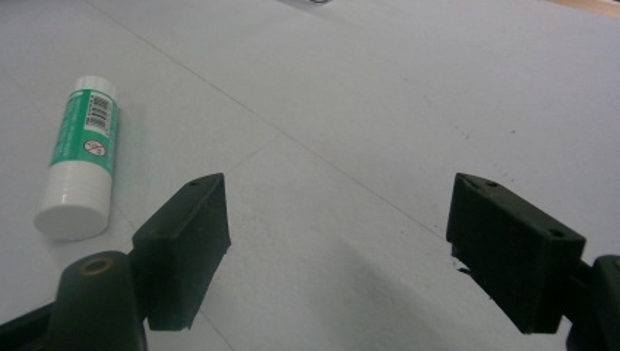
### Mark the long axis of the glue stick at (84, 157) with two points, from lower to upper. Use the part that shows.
(70, 240) and (98, 76)

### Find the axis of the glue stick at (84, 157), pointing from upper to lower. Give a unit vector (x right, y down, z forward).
[0.30, 0.75, -0.58]

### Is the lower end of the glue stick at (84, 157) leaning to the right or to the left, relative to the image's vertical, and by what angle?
left by 10°

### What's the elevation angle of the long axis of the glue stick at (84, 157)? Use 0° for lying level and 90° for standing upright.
1°

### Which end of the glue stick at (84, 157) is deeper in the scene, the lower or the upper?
upper

